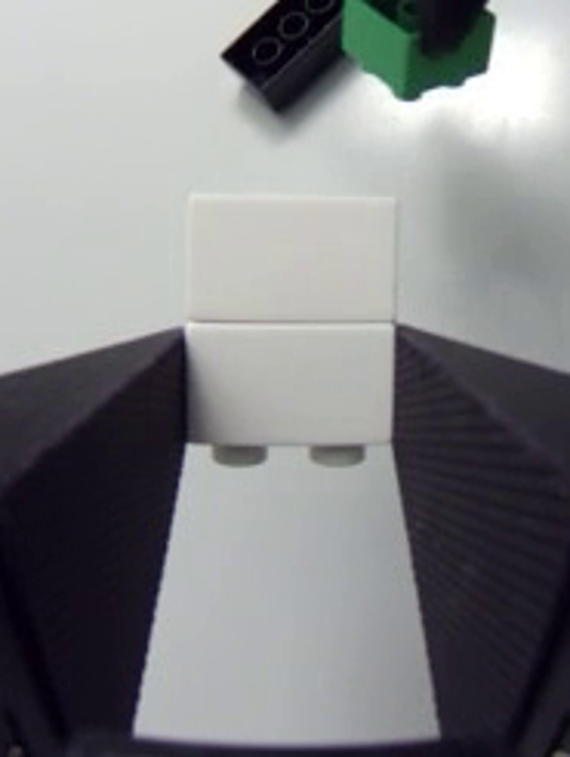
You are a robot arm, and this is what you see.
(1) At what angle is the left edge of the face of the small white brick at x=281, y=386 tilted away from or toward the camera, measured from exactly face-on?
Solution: Away from the camera by 2 degrees.
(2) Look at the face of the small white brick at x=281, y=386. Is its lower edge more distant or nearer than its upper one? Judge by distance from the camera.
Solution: More distant.
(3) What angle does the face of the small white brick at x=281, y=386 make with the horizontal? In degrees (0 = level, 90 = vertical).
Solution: 26 degrees.
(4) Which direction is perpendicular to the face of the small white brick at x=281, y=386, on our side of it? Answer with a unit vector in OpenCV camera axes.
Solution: (-0.03, 0.20, -0.98)
